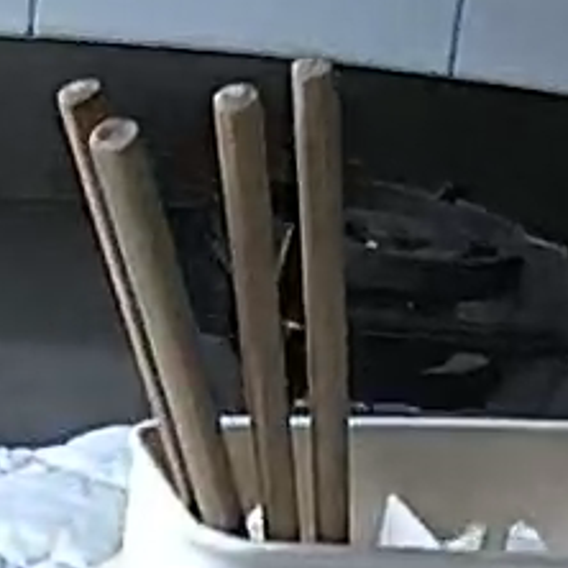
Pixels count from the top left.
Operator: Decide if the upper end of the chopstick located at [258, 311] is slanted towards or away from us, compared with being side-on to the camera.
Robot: Towards.
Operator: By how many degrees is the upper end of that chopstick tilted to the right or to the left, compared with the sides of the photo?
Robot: Left by 6 deg.
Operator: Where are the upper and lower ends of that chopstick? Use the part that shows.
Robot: [235, 83] and [280, 541]
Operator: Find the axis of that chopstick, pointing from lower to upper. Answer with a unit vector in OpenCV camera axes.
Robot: [-0.06, -0.78, -0.63]
